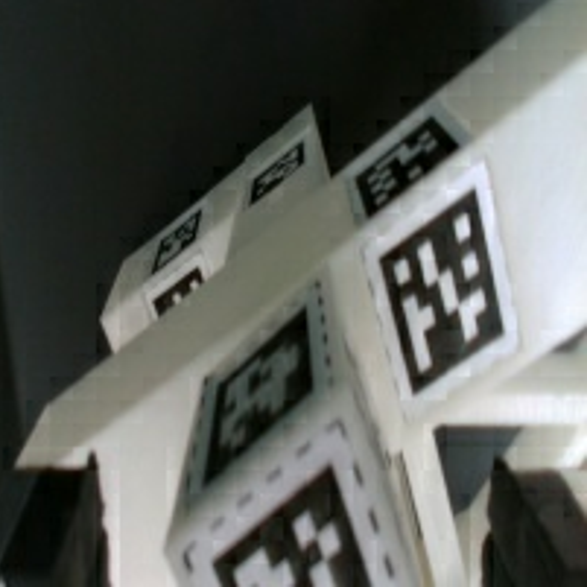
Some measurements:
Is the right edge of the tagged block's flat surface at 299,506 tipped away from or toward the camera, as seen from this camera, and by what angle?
away by 1°
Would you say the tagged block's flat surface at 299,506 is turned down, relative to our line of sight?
yes
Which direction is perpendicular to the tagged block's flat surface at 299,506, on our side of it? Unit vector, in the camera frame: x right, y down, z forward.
[0.00, 0.34, -0.94]
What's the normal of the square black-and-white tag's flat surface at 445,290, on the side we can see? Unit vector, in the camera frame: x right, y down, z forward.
[0.00, 0.37, -0.93]
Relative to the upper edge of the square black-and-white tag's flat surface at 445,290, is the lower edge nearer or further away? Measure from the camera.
further away
